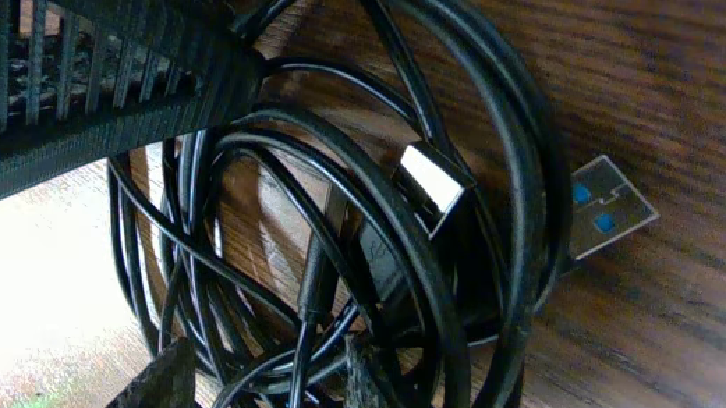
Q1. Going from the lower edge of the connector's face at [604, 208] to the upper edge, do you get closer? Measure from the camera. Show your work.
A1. Normal (right, down, forward): x=-0.42, y=0.17, z=-0.89
Result: yes

